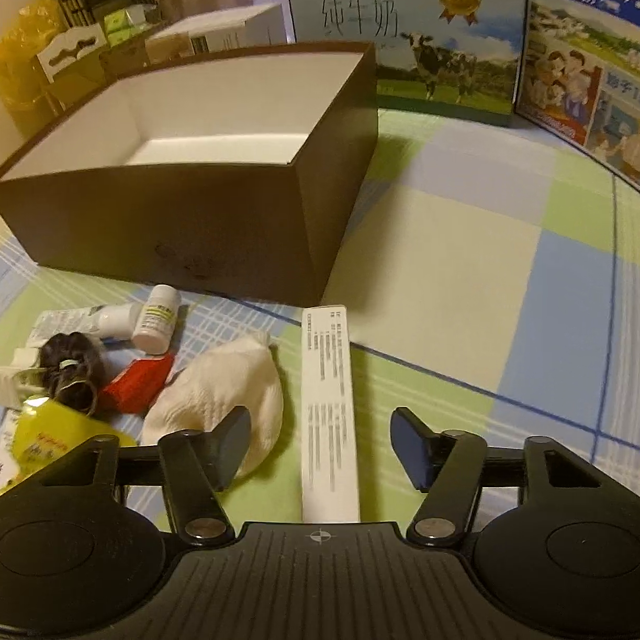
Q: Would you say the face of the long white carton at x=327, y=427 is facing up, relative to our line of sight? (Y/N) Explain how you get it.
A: Normal (right, down, forward): [-0.09, -0.60, -0.79]
Result: Y
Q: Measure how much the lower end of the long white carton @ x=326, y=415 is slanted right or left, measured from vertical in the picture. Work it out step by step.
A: Ends: lower x=331, y=523; upper x=321, y=306
Result: Right by 3 degrees
